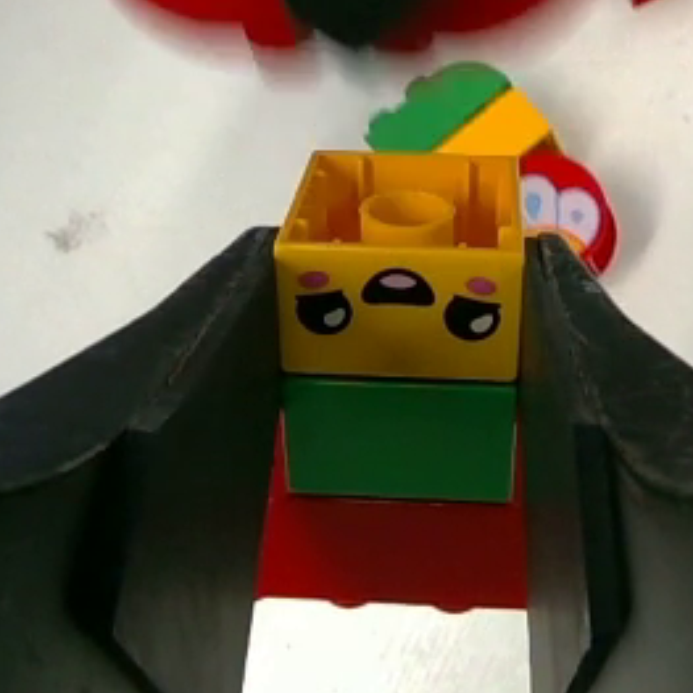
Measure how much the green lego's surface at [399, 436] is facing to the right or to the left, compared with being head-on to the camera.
left by 5°
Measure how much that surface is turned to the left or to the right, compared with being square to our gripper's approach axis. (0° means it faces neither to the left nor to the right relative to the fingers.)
left by 2°
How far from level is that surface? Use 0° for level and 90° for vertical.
38°
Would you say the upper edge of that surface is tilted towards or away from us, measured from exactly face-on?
towards
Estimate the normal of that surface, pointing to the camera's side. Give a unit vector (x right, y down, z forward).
[-0.11, 0.50, -0.86]
